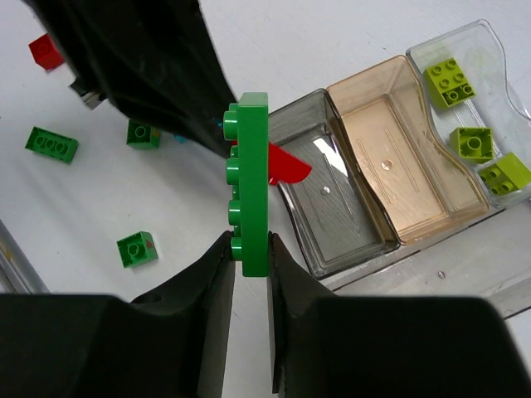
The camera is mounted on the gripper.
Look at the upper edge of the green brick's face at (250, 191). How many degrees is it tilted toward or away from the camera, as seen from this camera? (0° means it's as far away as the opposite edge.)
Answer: 23 degrees toward.
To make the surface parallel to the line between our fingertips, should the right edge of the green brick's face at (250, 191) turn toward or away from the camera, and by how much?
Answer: Turn it 1 degree away from the camera.
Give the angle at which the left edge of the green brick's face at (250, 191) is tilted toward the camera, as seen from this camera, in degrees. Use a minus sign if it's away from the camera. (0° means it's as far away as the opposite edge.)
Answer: -4
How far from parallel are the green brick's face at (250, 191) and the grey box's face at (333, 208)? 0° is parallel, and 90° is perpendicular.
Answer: 35 degrees.
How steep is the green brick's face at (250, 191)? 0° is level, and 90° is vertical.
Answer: 35 degrees.
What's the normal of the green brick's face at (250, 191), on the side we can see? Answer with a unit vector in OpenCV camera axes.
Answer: [-0.03, 0.41, -0.91]
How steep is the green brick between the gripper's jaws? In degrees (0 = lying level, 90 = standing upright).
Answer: 33 degrees.
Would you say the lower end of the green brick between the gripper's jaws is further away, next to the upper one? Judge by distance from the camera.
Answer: Yep.
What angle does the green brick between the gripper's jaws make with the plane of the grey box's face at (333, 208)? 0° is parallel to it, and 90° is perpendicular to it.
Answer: 33 degrees.
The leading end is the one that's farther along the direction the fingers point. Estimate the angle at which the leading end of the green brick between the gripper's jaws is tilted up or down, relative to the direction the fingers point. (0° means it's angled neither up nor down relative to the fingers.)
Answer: 64 degrees up.
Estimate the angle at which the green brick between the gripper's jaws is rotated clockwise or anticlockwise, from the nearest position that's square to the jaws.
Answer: 1 degree anticlockwise.
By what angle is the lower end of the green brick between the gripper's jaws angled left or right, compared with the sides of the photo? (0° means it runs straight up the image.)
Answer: 1 degree right.
